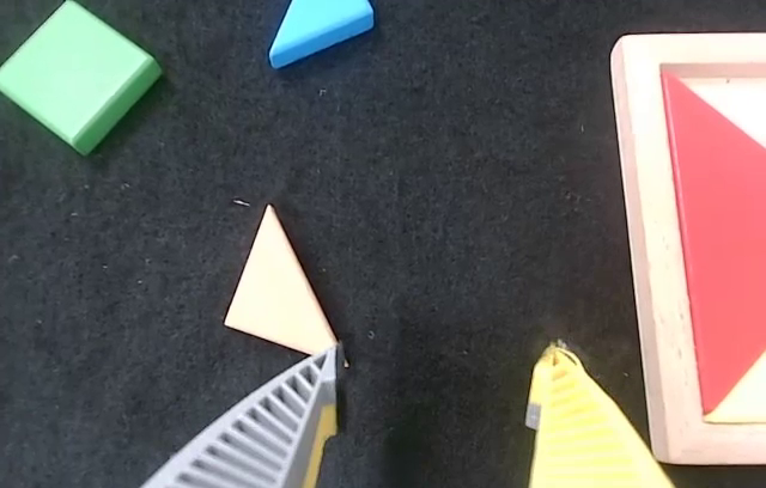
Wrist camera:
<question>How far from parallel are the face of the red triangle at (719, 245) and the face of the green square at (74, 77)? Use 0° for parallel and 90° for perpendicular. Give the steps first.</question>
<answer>Normal (right, down, forward): x=0.00, y=-0.26, z=-0.97
Other normal: x=0.01, y=-0.25, z=-0.97
Result: 1 degree.</answer>
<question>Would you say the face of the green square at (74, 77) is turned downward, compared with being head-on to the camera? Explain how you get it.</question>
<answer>Normal (right, down, forward): x=0.01, y=-0.25, z=-0.97
Result: No.</answer>
